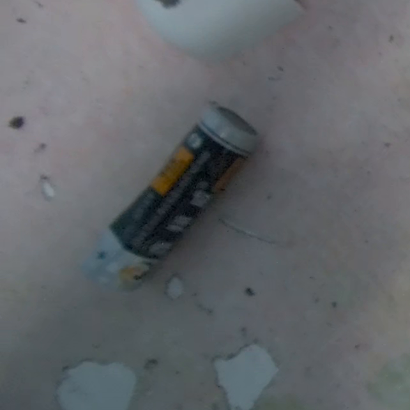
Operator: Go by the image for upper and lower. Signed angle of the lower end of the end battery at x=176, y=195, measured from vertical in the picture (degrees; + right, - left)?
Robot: -38
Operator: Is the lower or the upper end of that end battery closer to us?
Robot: upper
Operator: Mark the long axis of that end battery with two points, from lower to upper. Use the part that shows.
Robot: x=106, y=285 and x=240, y=116
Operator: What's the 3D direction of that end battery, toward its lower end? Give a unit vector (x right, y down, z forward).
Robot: (-0.51, 0.76, 0.41)
